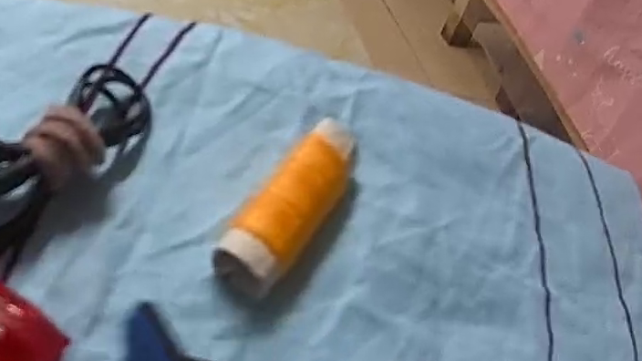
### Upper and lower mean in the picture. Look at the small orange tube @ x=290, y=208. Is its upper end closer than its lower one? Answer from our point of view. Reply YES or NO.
NO

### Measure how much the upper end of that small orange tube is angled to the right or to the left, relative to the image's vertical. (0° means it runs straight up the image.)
right by 36 degrees

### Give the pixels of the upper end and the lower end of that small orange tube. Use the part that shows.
x=344, y=127 and x=230, y=286

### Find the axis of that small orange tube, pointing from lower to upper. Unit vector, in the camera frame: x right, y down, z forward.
[0.44, -0.61, 0.66]

